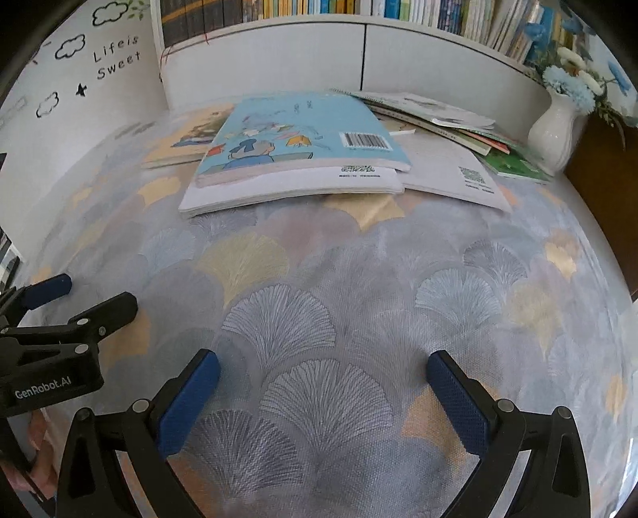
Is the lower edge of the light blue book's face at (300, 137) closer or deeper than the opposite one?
Closer.
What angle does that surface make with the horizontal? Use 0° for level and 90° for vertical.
1°.
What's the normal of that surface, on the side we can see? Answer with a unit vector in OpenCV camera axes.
x=0.00, y=-0.61, z=-0.79
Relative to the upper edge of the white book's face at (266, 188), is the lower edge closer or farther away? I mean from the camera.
Closer.
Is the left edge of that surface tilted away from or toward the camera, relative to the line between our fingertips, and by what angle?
3° away.
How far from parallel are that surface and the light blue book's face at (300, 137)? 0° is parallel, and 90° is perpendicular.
12°.
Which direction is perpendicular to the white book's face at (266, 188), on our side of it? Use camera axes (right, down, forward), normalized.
x=-0.05, y=-0.44, z=-0.90
